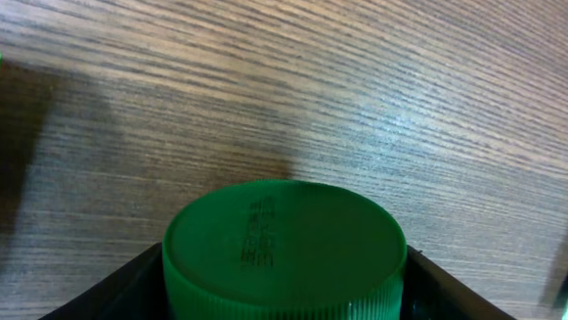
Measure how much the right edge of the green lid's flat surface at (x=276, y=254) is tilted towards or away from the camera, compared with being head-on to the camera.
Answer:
Away by 1°.
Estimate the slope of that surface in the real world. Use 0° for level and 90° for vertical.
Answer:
84°.
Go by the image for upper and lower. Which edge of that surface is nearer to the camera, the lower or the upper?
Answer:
Lower.
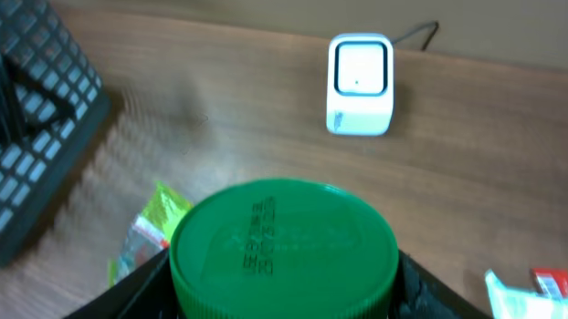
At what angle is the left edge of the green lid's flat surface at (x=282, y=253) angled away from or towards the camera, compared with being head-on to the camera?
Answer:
Towards by 2°.
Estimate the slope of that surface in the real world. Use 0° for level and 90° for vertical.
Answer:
32°.
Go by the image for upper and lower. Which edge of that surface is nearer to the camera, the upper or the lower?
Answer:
Lower.
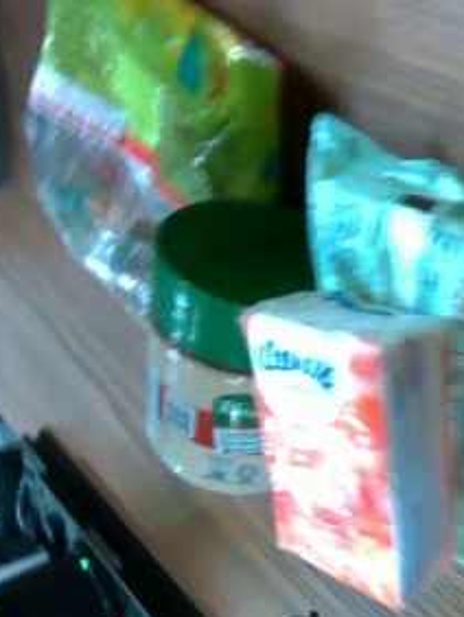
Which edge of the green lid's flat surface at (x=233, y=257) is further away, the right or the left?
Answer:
Right.
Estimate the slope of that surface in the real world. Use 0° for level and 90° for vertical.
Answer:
87°.
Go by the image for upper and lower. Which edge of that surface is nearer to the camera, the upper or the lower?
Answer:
Lower.
